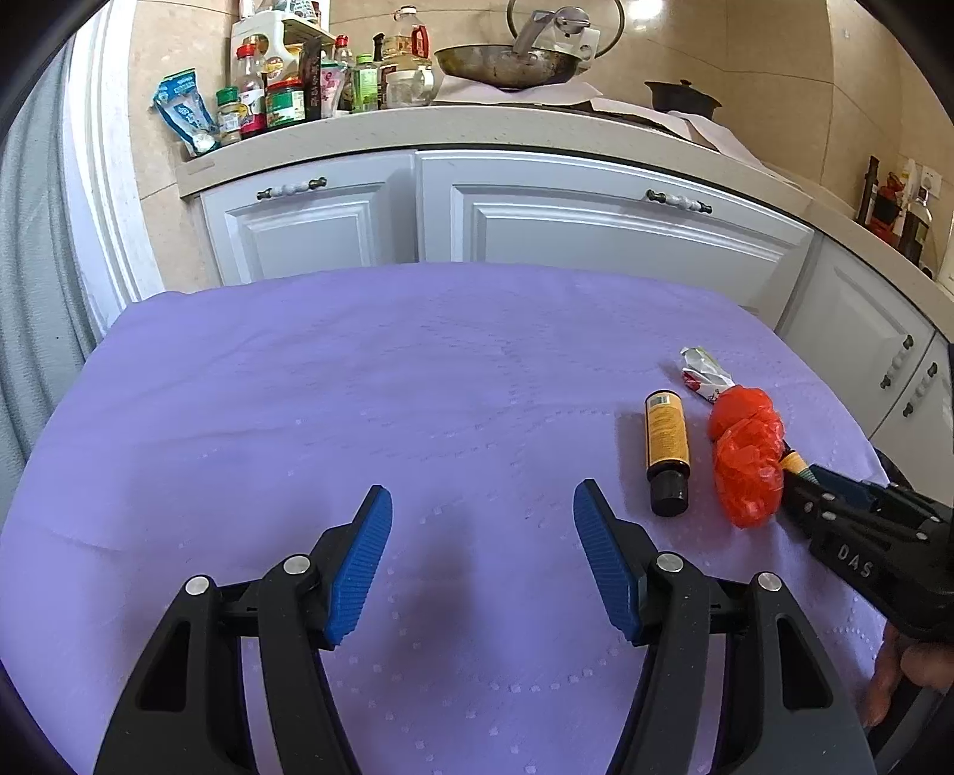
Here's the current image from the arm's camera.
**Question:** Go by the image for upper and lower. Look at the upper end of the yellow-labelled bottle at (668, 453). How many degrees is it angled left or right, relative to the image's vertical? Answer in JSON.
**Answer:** {"direction": "left", "degrees": 2}

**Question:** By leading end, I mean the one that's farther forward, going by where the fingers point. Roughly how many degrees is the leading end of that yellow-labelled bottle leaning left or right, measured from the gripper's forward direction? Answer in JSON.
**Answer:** {"direction": "right", "degrees": 18}

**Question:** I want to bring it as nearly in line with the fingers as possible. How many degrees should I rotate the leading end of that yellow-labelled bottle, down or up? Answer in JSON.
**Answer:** {"turn": "down", "degrees": 35}

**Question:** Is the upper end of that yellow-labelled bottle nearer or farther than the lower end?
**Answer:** farther

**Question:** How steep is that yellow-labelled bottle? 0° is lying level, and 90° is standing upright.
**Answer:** 6 deg

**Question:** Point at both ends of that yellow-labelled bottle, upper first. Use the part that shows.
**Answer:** (663, 390) and (668, 516)

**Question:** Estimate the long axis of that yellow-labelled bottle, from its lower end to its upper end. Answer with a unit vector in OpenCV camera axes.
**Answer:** (0.27, -0.72, 0.64)

